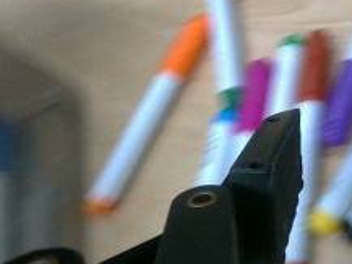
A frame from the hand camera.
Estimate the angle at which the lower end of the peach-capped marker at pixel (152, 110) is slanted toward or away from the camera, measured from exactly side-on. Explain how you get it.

Ends: lower (92, 215); upper (205, 16)
Axis, upper to lower (right, down, forward): (-0.44, 0.90, -0.01)
Result: Toward the camera by 2 degrees

